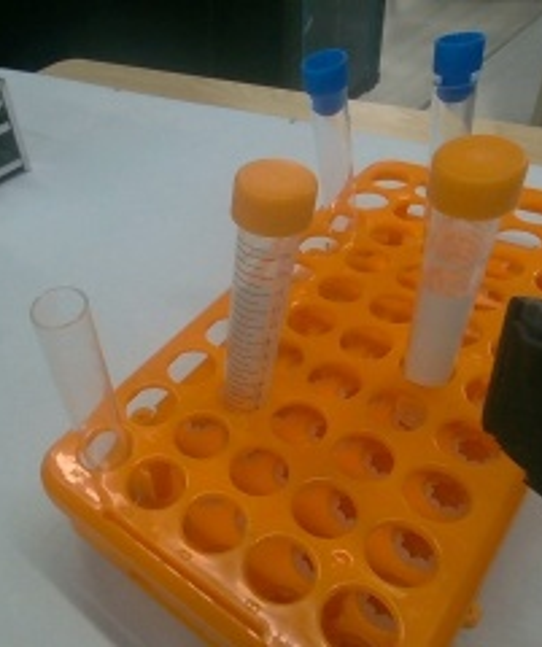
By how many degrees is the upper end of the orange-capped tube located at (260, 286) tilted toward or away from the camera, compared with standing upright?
toward by 3°
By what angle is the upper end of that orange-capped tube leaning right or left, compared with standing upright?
right by 8°
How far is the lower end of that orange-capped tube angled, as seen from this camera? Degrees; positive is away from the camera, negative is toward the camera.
43
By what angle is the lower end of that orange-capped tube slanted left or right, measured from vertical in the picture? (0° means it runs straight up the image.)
left by 9°
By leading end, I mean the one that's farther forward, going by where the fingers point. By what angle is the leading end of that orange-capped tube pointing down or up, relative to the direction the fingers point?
down by 63°
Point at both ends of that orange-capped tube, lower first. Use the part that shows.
(241, 409) and (280, 159)
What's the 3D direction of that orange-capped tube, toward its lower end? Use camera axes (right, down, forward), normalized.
x=-0.13, y=0.71, z=0.69
